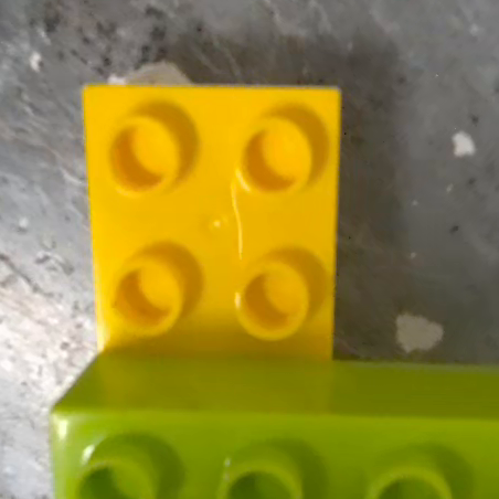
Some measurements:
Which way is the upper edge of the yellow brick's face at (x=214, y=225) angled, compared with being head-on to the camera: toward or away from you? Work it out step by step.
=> Normal (right, down, forward): [-0.07, 0.17, -0.98]
Result: Toward me
